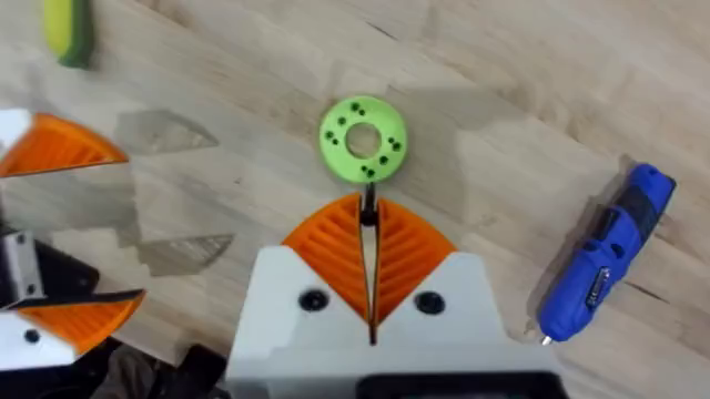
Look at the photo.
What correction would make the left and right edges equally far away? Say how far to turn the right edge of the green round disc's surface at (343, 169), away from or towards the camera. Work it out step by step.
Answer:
Normal (right, down, forward): (-0.04, 0.22, -0.97)
Result: Turn it 4 deg away from the camera.
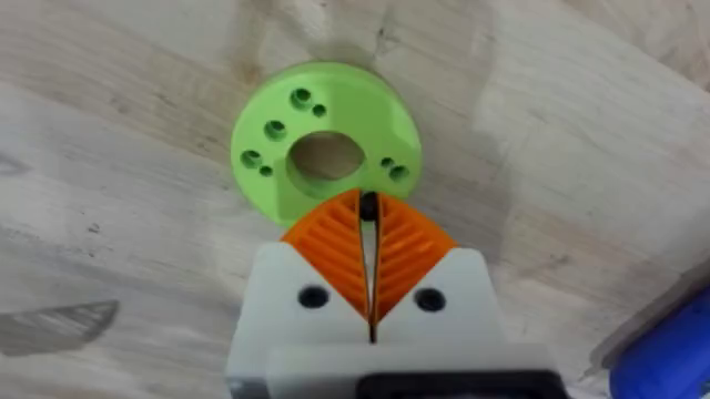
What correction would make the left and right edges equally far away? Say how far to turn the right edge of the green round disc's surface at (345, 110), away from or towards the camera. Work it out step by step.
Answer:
Normal (right, down, forward): (0.00, 0.57, -0.82)
Result: Turn it 1 deg away from the camera.
